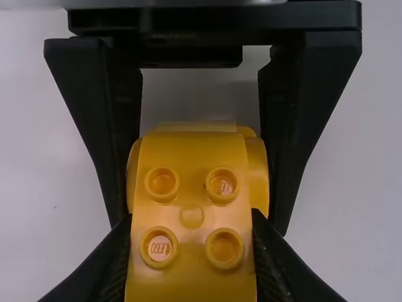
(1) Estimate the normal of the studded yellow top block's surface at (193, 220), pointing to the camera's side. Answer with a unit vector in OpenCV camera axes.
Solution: [0.02, -0.33, -0.94]
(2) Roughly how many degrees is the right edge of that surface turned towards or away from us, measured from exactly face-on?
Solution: 0 degrees
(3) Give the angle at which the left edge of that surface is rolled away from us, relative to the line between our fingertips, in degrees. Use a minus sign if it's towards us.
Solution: 1
